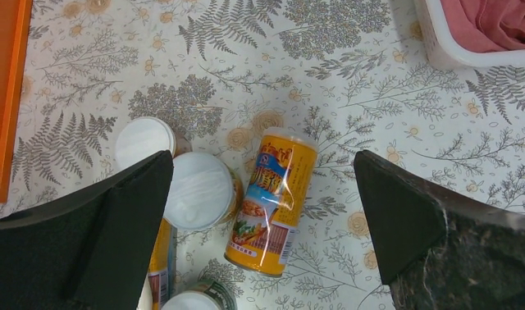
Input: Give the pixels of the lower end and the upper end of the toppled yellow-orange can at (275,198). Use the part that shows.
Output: (255,271) and (293,131)
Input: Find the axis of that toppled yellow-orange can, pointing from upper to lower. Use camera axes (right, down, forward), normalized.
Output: x=-0.27, y=0.95, z=-0.11
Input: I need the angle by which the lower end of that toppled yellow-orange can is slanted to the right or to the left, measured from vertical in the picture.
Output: Left by 15 degrees.
